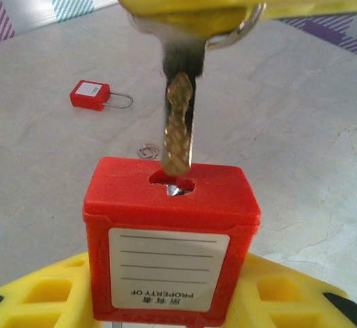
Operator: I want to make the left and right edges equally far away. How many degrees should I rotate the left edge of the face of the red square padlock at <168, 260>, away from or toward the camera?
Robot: Turn it 1 deg away from the camera.
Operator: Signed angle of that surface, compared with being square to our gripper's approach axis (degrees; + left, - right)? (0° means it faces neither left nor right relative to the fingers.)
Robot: 1
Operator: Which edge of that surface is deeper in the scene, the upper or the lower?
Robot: Lower.
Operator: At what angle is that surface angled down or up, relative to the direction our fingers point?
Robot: 1 deg down.
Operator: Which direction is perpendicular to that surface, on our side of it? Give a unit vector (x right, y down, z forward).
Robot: x=0.04, y=0.45, z=-0.89
